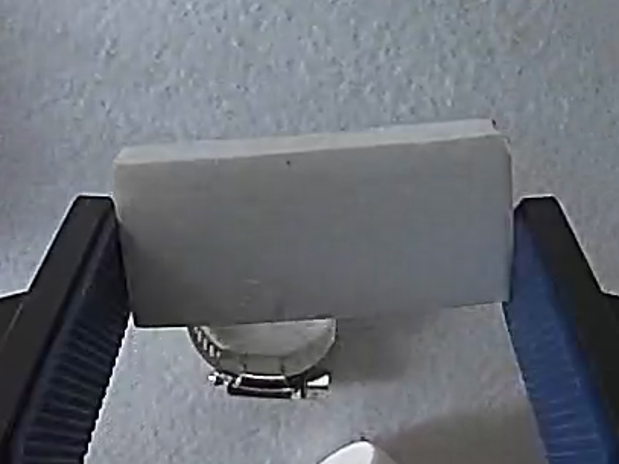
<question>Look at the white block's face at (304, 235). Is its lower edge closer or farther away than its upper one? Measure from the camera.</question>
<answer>farther away</answer>
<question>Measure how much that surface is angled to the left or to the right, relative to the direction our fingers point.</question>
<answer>to the left by 2 deg</answer>
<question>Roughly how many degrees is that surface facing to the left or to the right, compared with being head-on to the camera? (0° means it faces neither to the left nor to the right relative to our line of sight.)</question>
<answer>to the left by 3 deg</answer>
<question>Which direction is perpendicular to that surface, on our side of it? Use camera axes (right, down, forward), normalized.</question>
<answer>x=-0.04, y=0.37, z=-0.93</answer>
